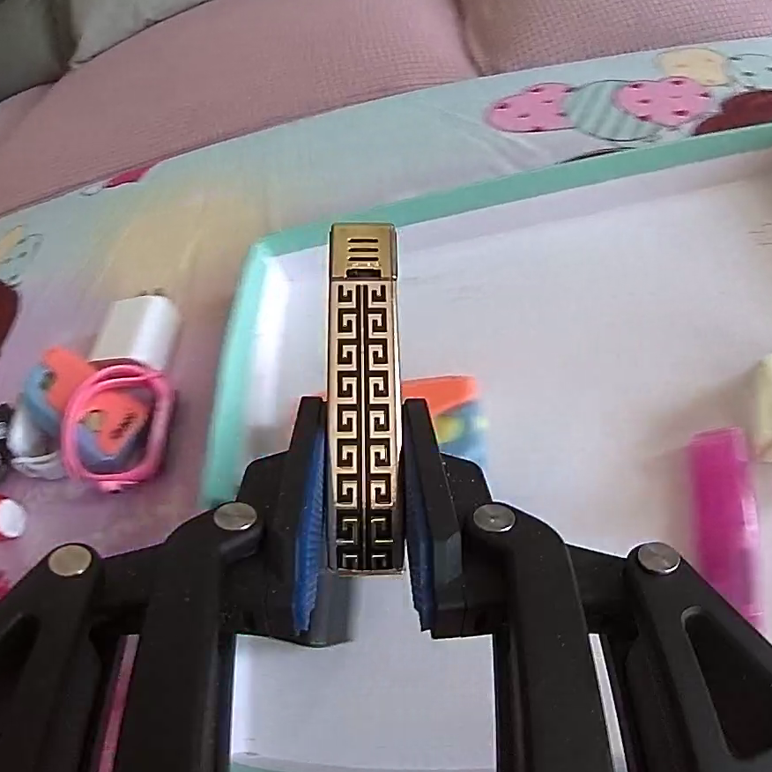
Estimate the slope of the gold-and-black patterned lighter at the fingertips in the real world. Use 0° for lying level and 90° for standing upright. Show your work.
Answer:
Ends: upper (365, 223); lower (363, 573)
Axis, lower to upper (right, down, forward): [-0.01, -0.96, 0.27]
Up: [-0.28, -0.48, -0.83]
Result: 14°
